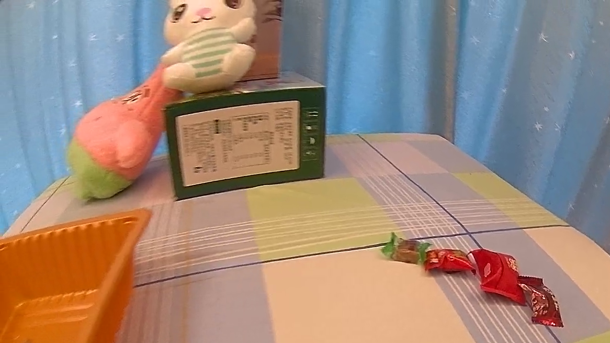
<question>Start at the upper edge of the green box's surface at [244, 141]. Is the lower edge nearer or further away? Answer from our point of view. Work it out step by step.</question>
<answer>Normal (right, down, forward): (0.19, 0.29, -0.94)
Result: Further away.</answer>
